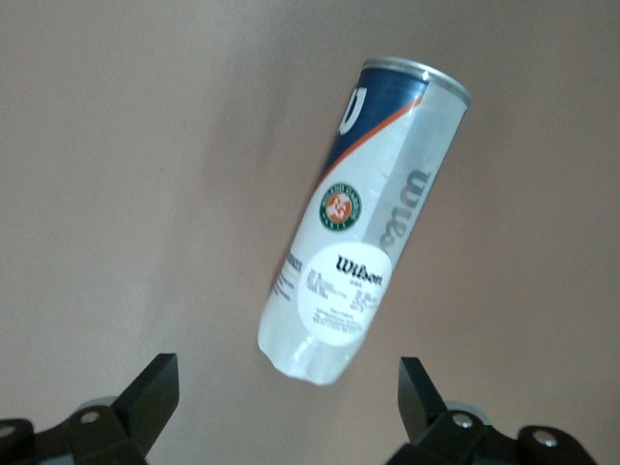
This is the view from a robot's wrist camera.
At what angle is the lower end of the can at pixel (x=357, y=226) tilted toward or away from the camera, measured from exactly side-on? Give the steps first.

Ends: lower (x=299, y=380); upper (x=418, y=63)
Axis, upper to lower (right, down, forward): x=-0.32, y=0.93, z=0.18
Result: Away from the camera by 8°

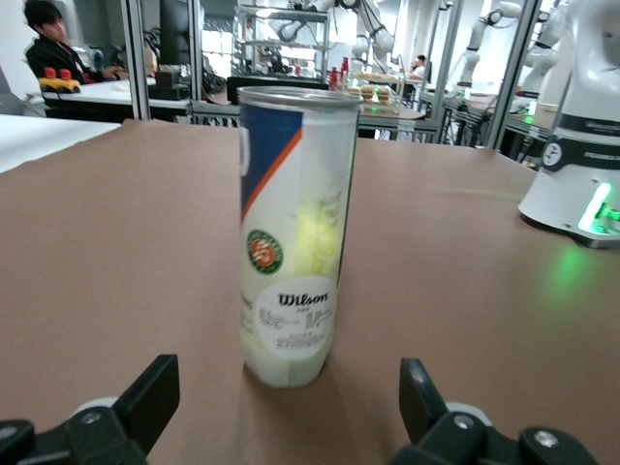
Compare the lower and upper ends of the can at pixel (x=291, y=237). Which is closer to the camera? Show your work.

Ends: upper (x=297, y=87); lower (x=285, y=387)
Axis, lower to upper (right, down, forward): x=0.06, y=-0.89, z=-0.45
Result: The upper end

